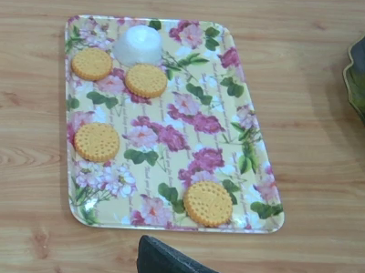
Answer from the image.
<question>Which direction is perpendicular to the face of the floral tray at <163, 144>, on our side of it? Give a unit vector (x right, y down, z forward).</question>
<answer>(0.34, -0.57, -0.74)</answer>
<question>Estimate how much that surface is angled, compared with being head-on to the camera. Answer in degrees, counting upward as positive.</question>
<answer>36</answer>
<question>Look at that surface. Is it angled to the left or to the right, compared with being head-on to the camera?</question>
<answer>right</answer>
